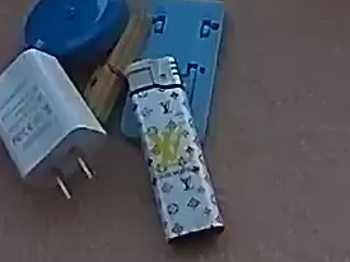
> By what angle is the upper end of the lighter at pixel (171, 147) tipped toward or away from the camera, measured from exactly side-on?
away from the camera by 24°
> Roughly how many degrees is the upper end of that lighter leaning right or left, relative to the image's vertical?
left by 16°
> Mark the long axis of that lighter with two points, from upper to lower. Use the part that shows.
(146, 57) and (197, 237)
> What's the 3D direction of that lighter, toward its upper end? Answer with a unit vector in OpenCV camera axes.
(-0.25, -0.88, 0.41)
